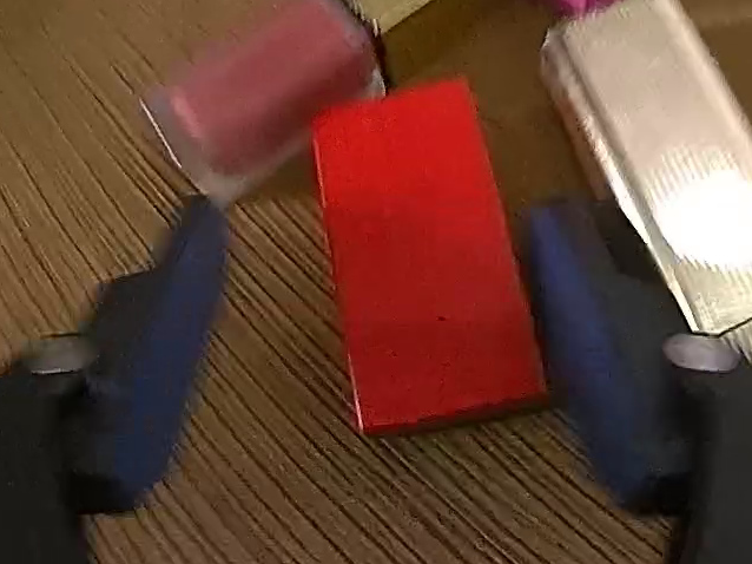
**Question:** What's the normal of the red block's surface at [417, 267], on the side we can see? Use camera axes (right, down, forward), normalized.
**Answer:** (-0.15, -0.29, -0.95)

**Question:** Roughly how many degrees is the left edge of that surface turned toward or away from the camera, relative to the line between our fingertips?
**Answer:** 9° away.

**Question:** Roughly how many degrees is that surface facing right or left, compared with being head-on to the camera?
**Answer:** 6° left.

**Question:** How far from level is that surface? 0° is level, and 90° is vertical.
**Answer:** 2°.

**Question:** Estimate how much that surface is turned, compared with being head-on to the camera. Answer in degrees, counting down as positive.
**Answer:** -18

